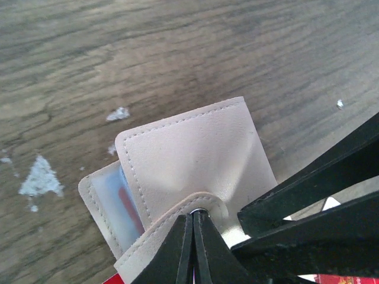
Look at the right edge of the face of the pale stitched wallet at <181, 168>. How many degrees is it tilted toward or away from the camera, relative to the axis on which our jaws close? Away from the camera by 17°.
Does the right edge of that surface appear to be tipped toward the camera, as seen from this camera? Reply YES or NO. NO
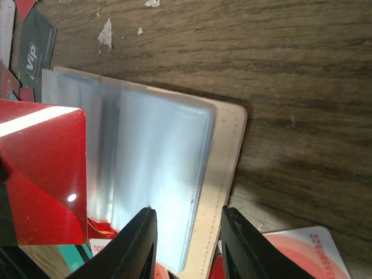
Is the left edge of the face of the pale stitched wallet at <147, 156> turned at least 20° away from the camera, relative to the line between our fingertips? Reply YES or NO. YES
